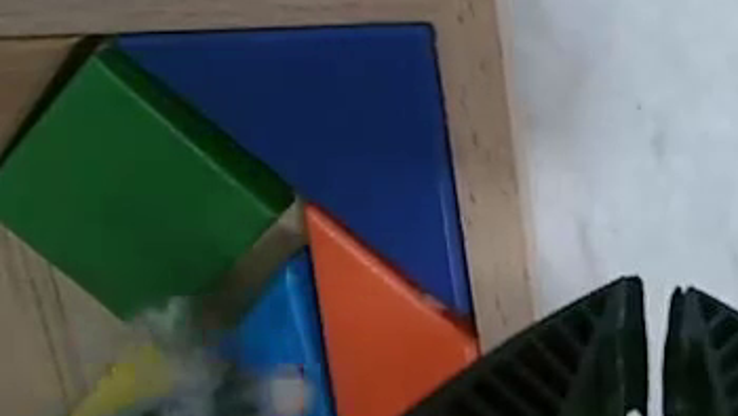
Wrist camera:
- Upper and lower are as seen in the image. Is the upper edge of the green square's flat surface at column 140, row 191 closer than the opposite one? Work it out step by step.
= Normal (right, down, forward): (-0.35, 0.47, -0.81)
Result: yep
